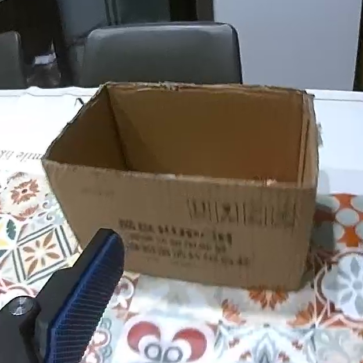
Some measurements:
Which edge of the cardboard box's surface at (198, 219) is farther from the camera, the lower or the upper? the lower edge
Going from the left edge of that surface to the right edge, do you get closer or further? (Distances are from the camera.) closer
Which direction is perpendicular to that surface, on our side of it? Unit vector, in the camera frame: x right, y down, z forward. [-0.26, 0.68, -0.69]
